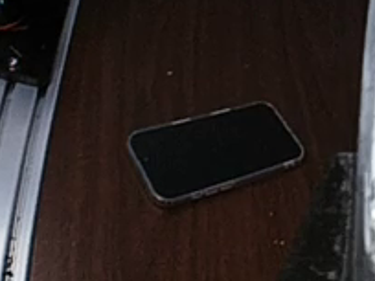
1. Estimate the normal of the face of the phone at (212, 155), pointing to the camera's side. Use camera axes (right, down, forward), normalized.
[0.15, -0.58, -0.80]
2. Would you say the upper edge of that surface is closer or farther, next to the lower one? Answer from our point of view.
farther
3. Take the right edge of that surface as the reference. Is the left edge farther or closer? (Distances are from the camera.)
closer
